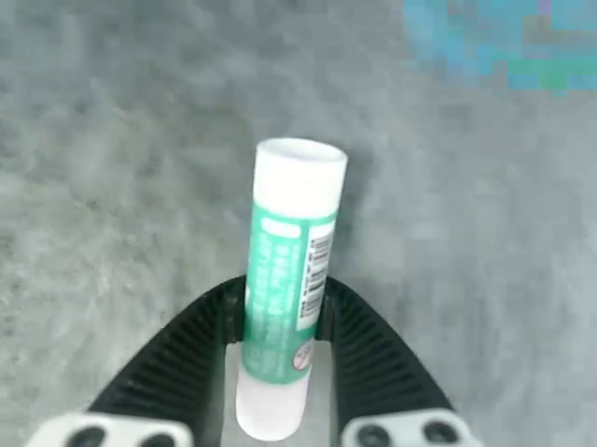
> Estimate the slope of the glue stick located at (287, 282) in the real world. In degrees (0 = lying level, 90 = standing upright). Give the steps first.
Ends: lower (269, 441); upper (303, 139)
Axis, upper to lower (right, down, forward): [-0.11, 0.92, 0.38]
Up: [0.02, 0.42, -0.91]
Result: 2°
